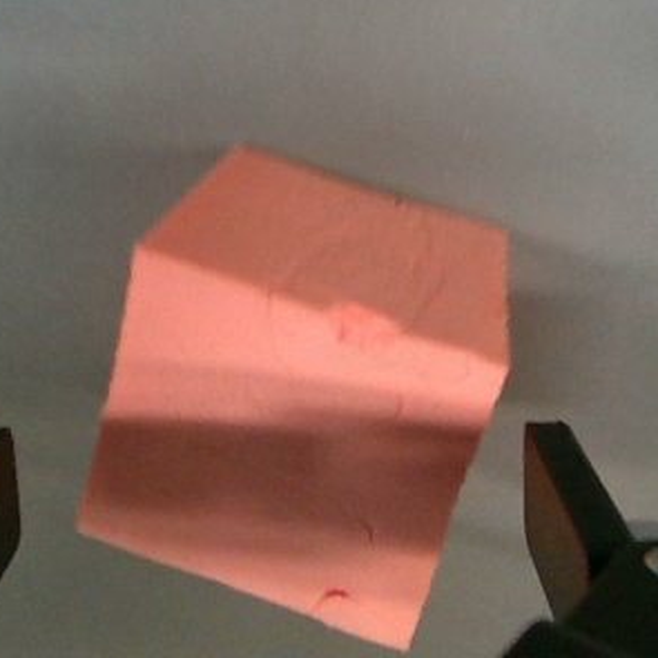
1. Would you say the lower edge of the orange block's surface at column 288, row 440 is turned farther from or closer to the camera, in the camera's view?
Farther.
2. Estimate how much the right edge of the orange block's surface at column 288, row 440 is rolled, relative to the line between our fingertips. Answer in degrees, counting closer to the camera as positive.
12
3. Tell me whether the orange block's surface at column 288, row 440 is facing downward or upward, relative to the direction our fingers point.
Down.
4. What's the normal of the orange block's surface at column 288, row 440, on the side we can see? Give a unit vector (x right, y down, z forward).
[-0.19, 0.46, -0.87]
